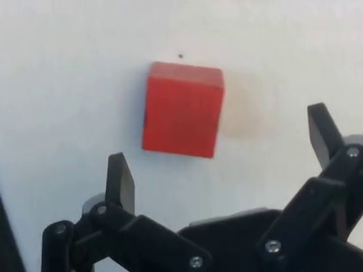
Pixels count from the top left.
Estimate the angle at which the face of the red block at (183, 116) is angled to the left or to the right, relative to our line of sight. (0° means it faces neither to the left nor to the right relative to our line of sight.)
2 deg to the left
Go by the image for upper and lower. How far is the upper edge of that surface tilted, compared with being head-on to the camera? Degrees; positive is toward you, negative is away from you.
16
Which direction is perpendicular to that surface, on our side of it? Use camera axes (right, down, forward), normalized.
(-0.04, 0.31, -0.95)
